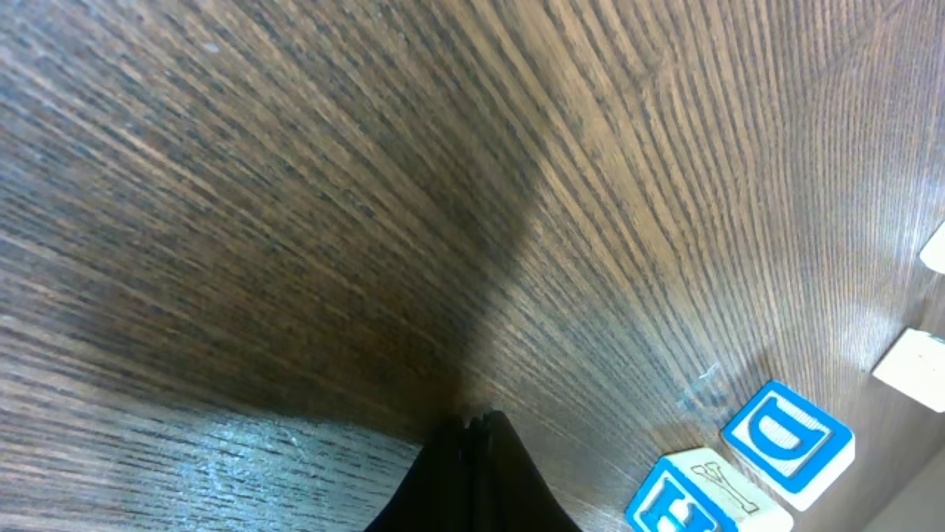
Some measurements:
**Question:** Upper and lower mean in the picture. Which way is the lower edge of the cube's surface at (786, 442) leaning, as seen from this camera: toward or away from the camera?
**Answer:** Toward the camera.

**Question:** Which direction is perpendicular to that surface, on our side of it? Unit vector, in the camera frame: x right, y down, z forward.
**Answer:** x=-0.54, y=-0.51, z=-0.67

